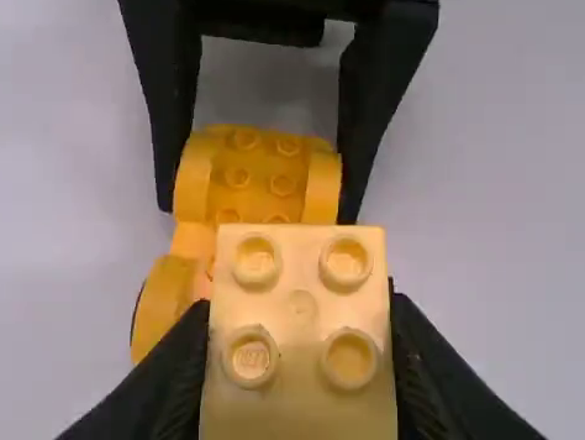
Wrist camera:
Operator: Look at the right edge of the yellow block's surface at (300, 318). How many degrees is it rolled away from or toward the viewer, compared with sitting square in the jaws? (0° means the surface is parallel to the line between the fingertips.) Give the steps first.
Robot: Normal (right, down, forward): (-0.02, -0.29, -0.96)
Line between the fingertips: (1.00, 0.00, -0.02)
Result: 0 degrees
